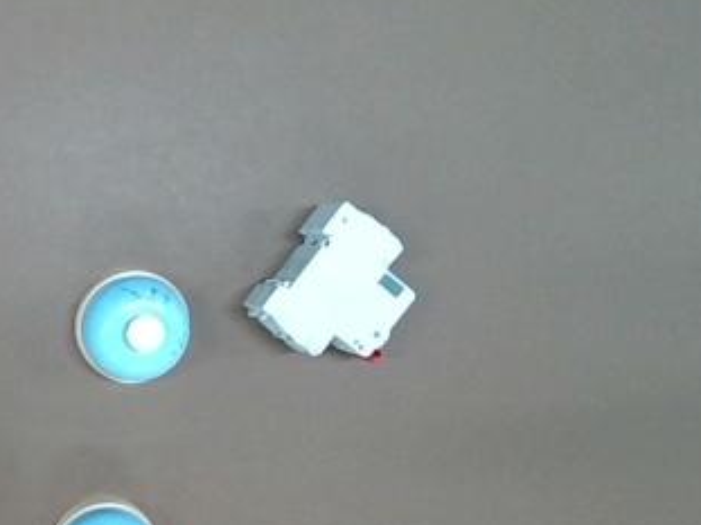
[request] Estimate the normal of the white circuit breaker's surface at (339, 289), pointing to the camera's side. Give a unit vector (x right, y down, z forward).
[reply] (0.40, 0.04, -0.92)
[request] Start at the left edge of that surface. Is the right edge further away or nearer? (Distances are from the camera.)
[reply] further away
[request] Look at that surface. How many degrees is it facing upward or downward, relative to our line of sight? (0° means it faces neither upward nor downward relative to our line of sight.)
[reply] down by 4°
